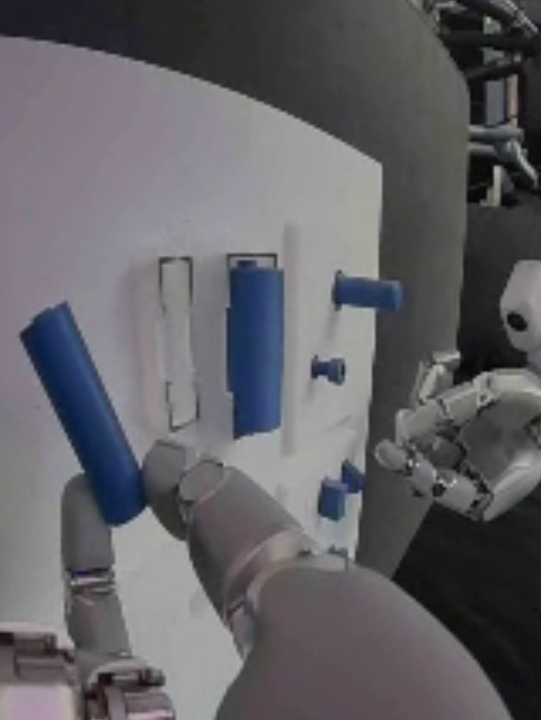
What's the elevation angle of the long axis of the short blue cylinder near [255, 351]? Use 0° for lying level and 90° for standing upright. 1 degree
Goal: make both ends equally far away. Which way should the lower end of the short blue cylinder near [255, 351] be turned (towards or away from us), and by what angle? Turn it towards us by 9 degrees
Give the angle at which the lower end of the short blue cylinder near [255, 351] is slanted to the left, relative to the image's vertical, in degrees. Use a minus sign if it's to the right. 1
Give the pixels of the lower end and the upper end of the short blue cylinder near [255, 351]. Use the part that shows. [253, 435] and [256, 265]
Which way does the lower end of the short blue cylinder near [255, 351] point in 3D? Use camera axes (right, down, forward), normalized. x=-0.04, y=0.98, z=0.17
